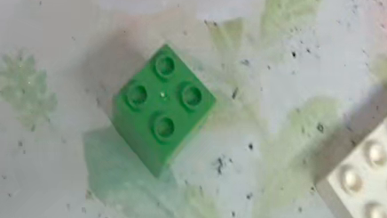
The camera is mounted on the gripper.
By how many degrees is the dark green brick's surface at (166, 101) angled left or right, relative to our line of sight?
right by 5 deg

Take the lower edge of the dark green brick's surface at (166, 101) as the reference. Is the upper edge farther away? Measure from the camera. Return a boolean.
true

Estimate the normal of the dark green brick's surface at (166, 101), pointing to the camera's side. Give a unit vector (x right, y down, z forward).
(0.13, -0.21, -0.97)

